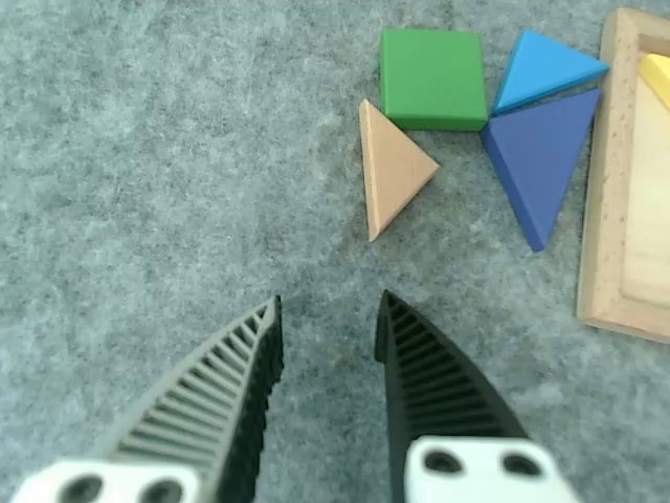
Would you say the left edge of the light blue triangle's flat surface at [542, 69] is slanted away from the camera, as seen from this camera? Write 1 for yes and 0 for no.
0

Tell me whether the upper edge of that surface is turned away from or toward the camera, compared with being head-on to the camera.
away from the camera

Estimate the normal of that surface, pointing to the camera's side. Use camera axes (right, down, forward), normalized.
(0.09, -0.21, -0.97)

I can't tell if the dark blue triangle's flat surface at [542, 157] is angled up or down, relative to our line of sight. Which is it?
up

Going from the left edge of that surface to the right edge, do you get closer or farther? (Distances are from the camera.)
farther

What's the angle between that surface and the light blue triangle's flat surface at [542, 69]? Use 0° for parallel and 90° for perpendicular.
2°

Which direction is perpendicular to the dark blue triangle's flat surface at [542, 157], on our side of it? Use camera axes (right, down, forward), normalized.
(0.08, -0.24, -0.97)

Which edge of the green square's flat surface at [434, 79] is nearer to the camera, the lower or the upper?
the lower edge

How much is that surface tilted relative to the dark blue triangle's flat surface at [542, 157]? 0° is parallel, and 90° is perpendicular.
1°

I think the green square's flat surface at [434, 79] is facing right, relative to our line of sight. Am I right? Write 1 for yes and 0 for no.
1

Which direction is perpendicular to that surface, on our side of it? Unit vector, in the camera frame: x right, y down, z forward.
(0.07, -0.24, -0.97)

